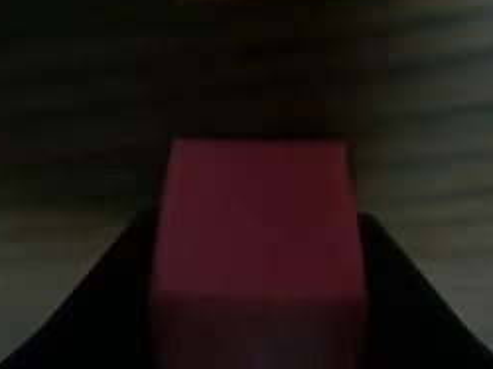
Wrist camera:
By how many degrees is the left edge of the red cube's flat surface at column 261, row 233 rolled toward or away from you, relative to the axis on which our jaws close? Toward by 1°.
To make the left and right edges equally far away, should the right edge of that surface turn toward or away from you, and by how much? Turn it toward me by 1°.
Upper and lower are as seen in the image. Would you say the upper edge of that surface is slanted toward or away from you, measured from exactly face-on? Away.
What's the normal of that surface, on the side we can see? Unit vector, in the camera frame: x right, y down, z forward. (0.00, -0.66, -0.75)
